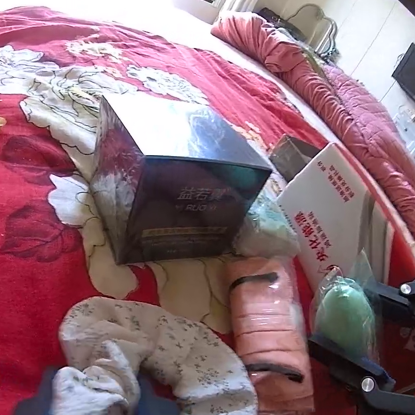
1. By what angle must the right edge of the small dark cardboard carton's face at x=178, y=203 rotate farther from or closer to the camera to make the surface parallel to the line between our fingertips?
turn it closer to the camera by 12°
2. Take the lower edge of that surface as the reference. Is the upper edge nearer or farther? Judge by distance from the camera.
nearer
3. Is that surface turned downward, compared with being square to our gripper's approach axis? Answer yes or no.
yes
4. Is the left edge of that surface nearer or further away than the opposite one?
nearer
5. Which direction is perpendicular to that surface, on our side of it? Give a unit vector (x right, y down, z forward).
x=0.43, y=0.64, z=-0.63
